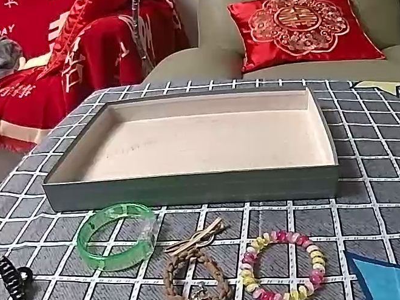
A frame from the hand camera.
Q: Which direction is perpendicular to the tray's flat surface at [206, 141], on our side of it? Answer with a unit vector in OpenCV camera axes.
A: [-0.13, -0.87, -0.48]
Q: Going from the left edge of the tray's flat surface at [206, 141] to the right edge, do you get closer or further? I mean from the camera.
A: closer
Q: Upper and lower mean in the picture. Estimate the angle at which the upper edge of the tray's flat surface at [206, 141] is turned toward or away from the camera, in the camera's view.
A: 62° away
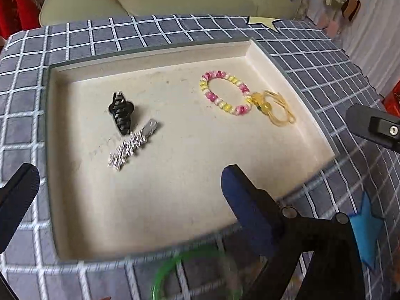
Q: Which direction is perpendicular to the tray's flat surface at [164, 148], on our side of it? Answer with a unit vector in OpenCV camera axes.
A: [0.25, -0.46, -0.85]
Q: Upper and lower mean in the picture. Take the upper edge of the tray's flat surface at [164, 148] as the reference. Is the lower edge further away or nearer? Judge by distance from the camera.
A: nearer
